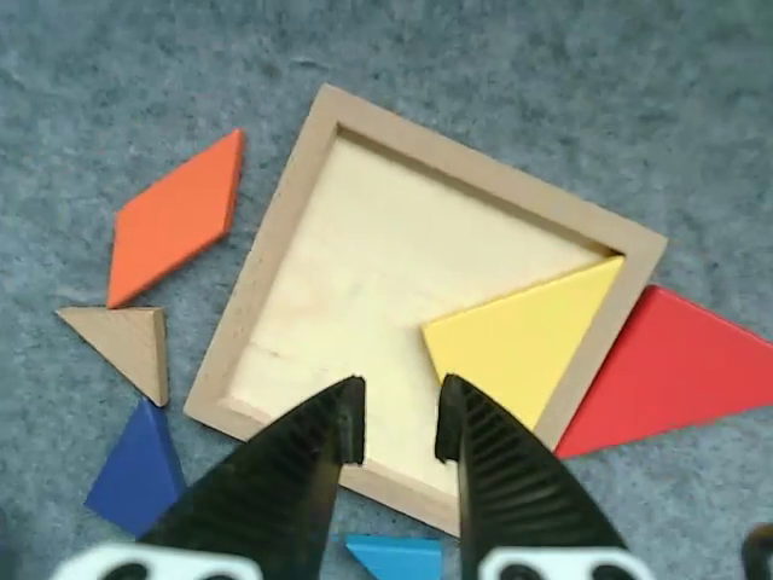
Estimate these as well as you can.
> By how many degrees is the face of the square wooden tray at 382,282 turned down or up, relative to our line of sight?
Down by 6°
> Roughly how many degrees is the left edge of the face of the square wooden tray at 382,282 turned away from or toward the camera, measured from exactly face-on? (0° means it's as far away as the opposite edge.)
Away by 6°
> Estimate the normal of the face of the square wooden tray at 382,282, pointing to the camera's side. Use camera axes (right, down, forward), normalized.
[-0.09, 0.12, -0.99]
